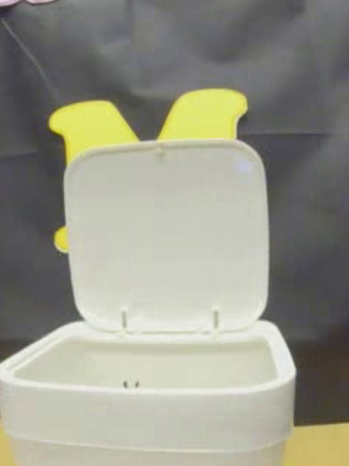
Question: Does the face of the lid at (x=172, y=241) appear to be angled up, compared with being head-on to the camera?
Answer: nope

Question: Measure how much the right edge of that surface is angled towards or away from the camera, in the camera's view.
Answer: 8 degrees towards

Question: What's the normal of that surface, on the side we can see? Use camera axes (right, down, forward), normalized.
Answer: x=-0.13, y=0.13, z=-0.98

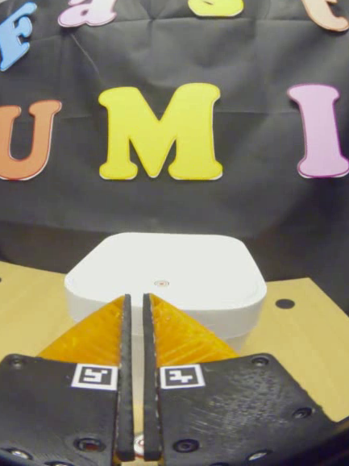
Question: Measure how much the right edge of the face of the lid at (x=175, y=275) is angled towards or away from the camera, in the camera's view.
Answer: 5 degrees away

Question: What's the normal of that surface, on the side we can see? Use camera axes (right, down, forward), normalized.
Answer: x=0.03, y=-0.94, z=-0.33

